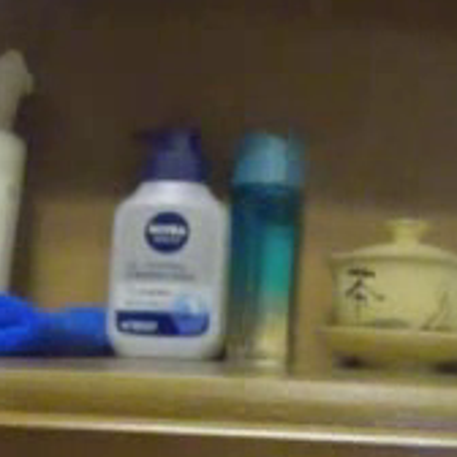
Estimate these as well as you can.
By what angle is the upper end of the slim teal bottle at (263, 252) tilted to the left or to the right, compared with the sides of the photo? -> To the right by 3°.
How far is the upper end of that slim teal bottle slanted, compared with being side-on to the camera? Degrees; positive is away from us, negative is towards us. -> 5
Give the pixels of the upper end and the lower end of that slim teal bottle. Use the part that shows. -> (271, 134) and (258, 371)
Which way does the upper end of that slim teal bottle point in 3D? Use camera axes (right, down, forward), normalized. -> (0.04, -0.99, 0.12)
